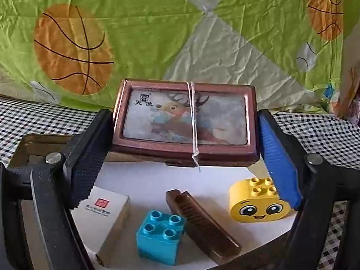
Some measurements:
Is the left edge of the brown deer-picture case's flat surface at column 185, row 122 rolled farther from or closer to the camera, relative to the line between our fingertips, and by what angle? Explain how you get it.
Normal (right, down, forward): x=-0.03, y=-0.33, z=-0.94
Line between the fingertips: x=1.00, y=0.00, z=-0.01
Result: 1 degree farther from the camera
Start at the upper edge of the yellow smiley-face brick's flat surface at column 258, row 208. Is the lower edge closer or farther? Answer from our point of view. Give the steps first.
Normal (right, down, forward): x=-0.17, y=0.45, z=-0.88
Result: farther
